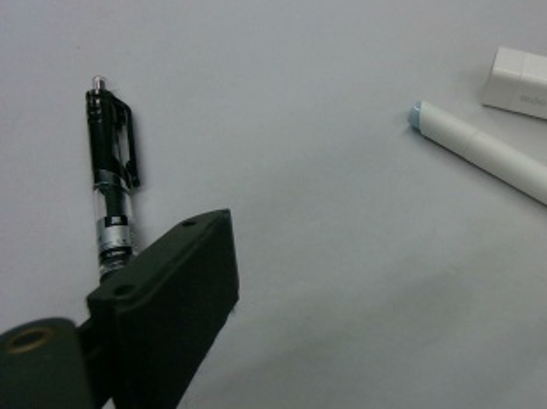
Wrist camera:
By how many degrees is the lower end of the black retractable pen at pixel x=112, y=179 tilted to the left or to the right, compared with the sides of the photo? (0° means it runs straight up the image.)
3 degrees right
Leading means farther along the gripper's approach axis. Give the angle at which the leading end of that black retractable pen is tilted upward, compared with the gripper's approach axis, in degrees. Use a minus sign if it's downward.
43
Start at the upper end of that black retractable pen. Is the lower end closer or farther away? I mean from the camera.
Closer
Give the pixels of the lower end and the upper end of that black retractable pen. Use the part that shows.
x=118, y=278 and x=107, y=78
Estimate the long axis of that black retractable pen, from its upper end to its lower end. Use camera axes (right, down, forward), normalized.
(0.24, 0.82, -0.53)
